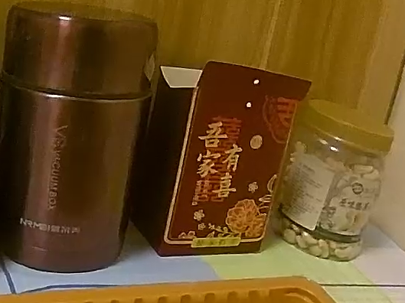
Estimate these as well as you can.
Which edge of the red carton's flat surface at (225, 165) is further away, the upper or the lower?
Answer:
lower
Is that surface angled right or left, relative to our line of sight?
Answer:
right
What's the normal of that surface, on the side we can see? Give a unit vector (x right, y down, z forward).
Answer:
(0.48, 0.35, -0.80)
